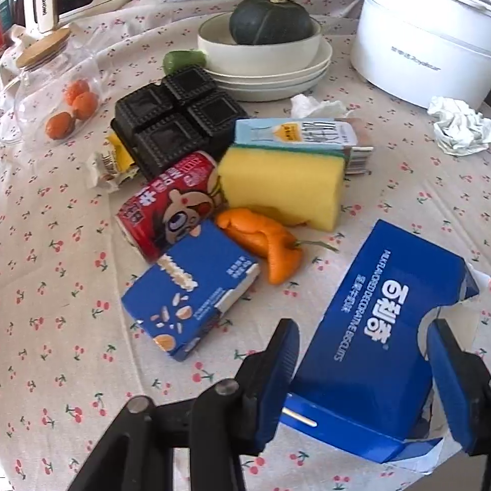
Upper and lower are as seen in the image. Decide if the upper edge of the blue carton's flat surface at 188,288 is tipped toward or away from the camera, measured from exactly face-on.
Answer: Away from the camera.
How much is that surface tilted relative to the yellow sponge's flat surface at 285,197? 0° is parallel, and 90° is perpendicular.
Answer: 87°.
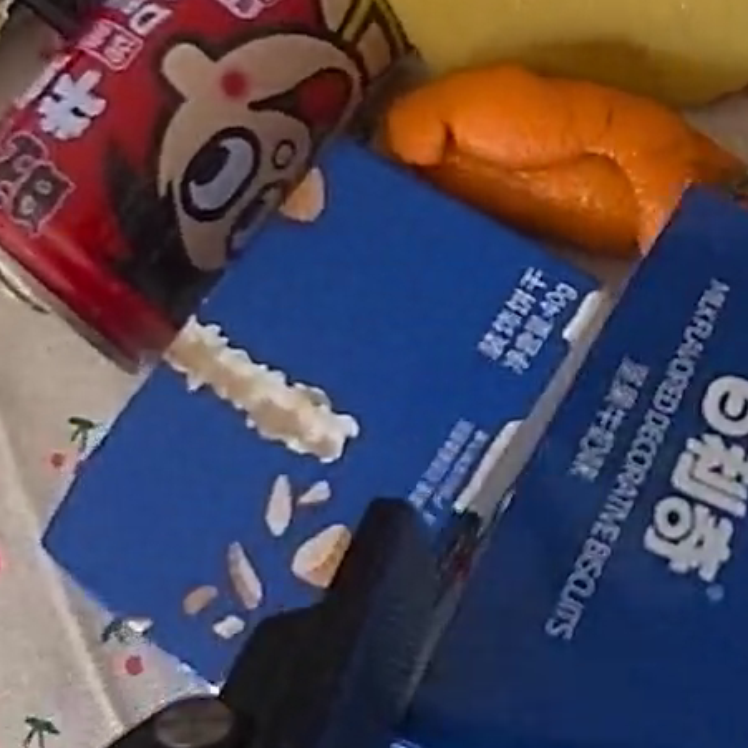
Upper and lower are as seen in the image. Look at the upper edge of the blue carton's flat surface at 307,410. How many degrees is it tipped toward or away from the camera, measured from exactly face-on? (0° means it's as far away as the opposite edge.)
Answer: Away from the camera by 17°.
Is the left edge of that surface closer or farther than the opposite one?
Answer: Farther.
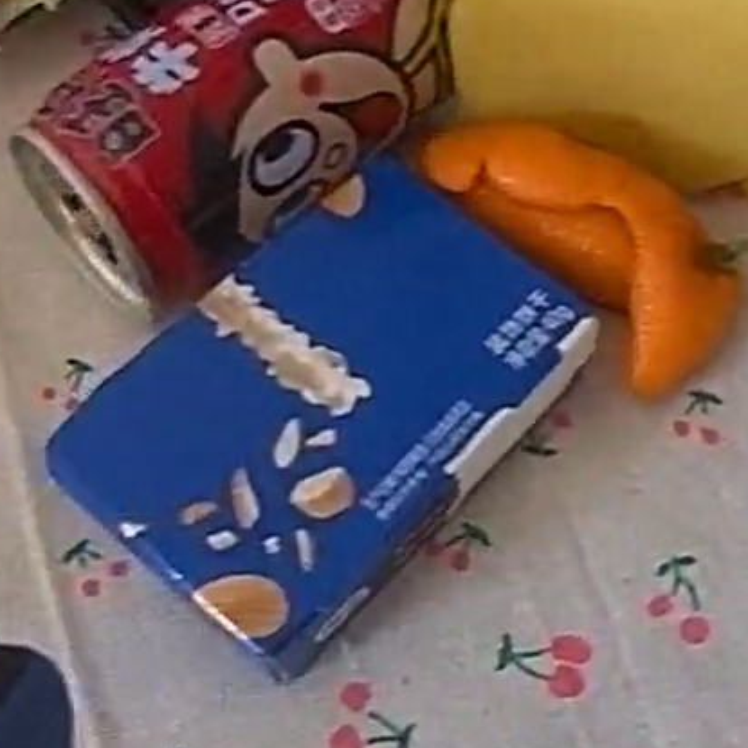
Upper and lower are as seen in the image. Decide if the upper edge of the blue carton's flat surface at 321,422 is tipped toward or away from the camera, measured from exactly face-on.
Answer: Away from the camera.
